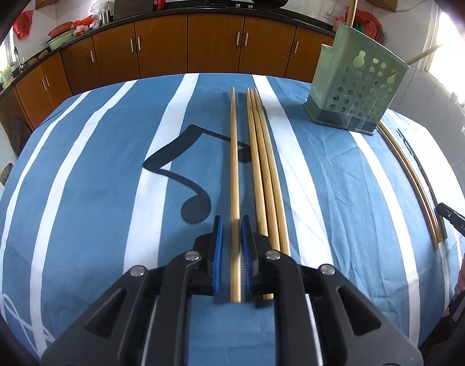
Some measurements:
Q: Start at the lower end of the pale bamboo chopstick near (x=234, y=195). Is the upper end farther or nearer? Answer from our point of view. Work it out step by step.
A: Ends: upper (x=232, y=87); lower (x=236, y=302)
Axis, lower to upper (right, down, forward): x=-0.01, y=-0.83, z=0.56
Result: Farther
